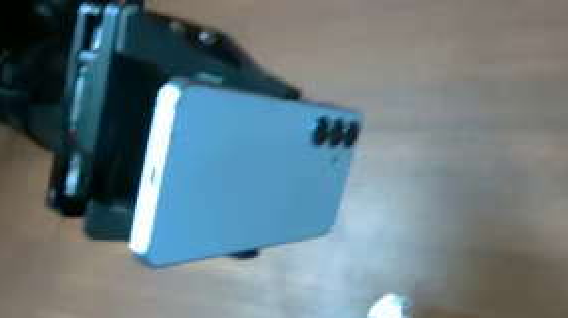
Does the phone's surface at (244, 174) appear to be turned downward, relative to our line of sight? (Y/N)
Y
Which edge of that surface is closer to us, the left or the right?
Left
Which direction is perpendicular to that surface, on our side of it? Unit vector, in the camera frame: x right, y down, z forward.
[0.77, 0.20, -0.61]
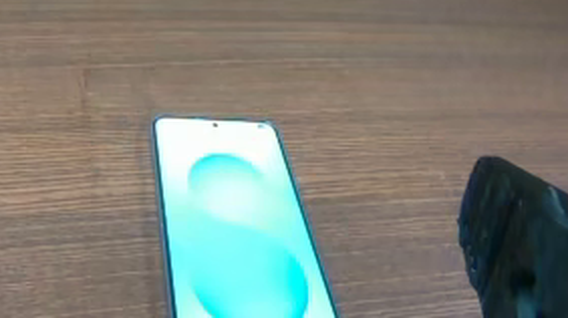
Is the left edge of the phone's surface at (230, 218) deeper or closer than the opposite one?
Closer
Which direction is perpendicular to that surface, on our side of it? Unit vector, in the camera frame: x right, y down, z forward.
[0.27, -0.68, -0.68]
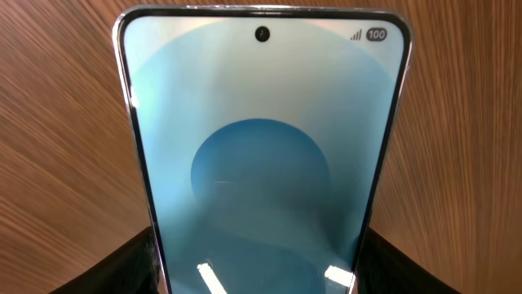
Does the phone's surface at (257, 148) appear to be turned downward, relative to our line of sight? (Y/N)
Y
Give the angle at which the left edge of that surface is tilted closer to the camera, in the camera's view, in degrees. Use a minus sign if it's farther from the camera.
-3
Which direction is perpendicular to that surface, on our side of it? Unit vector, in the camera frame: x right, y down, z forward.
[-0.04, 0.40, -0.92]
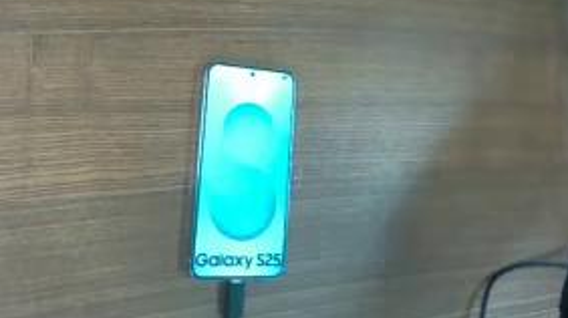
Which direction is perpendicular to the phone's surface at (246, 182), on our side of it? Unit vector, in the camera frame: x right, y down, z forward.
[0.45, 0.03, -0.89]
